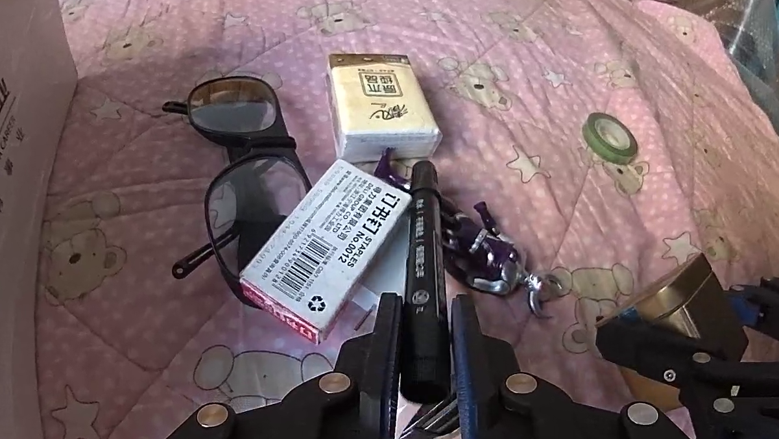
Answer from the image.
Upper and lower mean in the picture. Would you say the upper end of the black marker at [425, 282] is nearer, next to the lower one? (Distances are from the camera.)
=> no
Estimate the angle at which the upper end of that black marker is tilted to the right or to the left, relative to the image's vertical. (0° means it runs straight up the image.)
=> right by 1 degree
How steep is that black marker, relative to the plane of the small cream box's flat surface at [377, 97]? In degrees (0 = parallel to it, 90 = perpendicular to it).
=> 22 degrees
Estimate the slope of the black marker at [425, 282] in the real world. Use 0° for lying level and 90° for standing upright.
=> 21 degrees
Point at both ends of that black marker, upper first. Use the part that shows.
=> [426, 160] and [424, 403]
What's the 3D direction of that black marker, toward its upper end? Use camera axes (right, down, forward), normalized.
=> (0.08, -0.57, 0.82)
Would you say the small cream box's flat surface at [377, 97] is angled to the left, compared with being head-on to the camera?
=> no
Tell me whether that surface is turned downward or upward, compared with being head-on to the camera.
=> up
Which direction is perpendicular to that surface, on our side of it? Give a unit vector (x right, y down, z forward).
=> (0.18, -0.52, -0.83)
